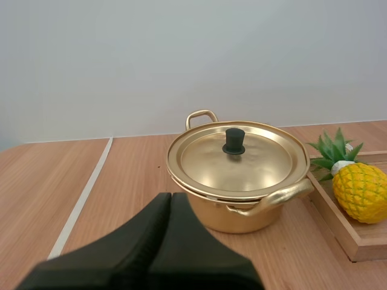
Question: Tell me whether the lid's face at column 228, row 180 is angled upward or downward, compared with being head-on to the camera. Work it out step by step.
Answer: Normal (right, down, forward): [-0.08, -0.86, -0.51]
Result: Upward

